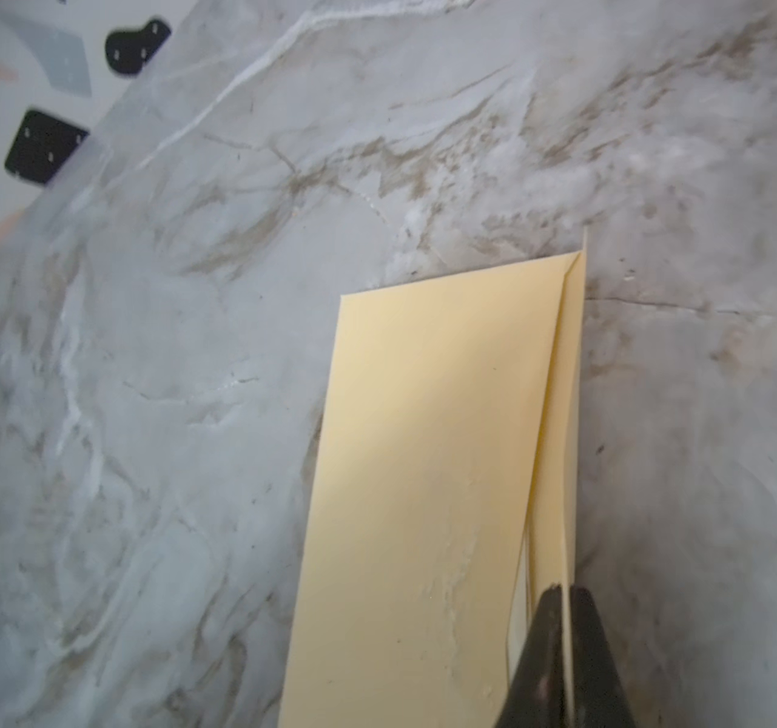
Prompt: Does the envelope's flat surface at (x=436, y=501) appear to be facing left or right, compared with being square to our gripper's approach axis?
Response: Left

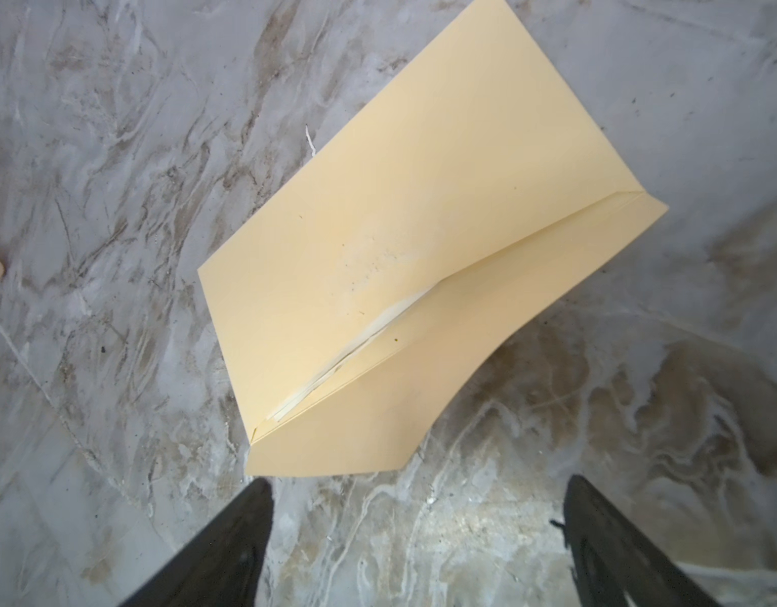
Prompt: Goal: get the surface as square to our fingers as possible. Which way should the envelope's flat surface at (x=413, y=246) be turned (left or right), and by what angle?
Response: Turn it right by 29°

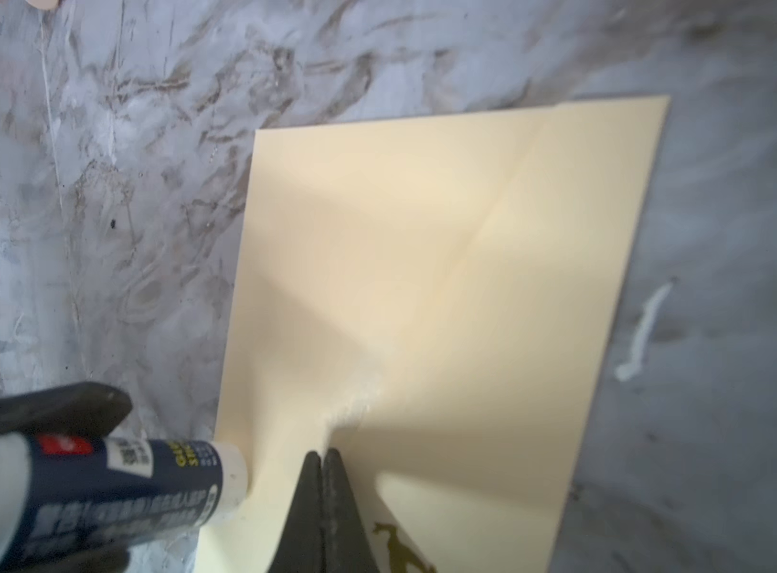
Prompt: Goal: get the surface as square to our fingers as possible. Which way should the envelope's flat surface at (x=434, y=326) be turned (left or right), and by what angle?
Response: Turn it right by 39°

